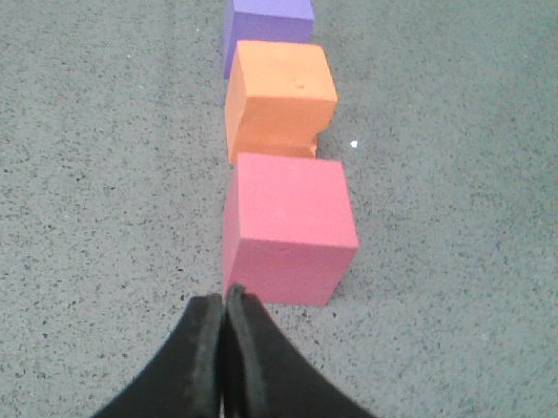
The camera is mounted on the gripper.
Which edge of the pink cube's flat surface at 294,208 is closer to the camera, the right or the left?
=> The left edge.
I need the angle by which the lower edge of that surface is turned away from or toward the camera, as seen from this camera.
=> 41 deg toward the camera.
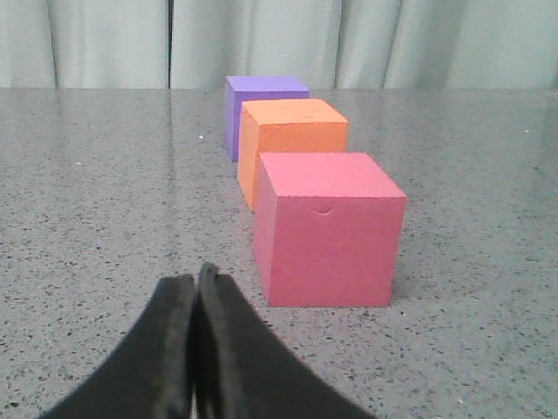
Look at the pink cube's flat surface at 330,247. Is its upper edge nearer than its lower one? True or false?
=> True.
